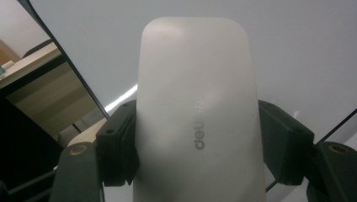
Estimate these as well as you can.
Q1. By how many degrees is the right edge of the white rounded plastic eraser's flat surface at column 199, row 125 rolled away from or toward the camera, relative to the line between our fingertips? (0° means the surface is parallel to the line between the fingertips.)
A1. away by 1°

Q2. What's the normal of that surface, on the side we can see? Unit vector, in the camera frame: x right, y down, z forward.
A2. [0.02, -0.25, -0.97]

